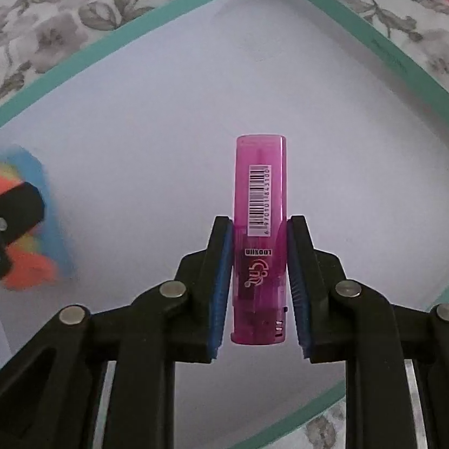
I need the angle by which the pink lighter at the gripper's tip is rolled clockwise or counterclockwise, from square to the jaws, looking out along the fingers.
CW by 1 deg.

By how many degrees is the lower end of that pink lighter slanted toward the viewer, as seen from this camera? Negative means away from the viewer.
2

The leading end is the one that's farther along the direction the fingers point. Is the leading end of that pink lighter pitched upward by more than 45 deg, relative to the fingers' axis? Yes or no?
Yes.

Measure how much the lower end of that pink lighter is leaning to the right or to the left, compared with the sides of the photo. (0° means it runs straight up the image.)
Left by 1 deg.

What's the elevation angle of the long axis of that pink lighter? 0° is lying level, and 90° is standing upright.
11 deg.

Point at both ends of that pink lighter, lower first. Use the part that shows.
(x=258, y=344) and (x=263, y=134)

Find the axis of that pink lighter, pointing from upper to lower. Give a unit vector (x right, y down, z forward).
x=-0.04, y=1.00, z=-0.07

